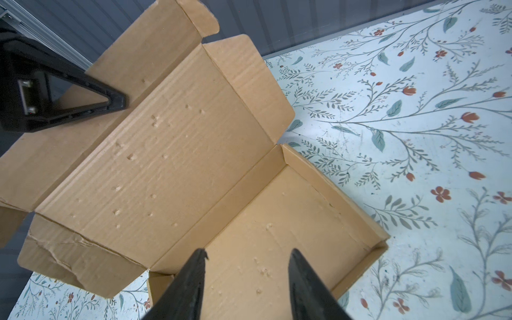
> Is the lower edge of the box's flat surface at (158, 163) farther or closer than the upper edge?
Farther.
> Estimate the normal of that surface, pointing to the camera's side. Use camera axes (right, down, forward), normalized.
[0.39, 0.42, -0.82]
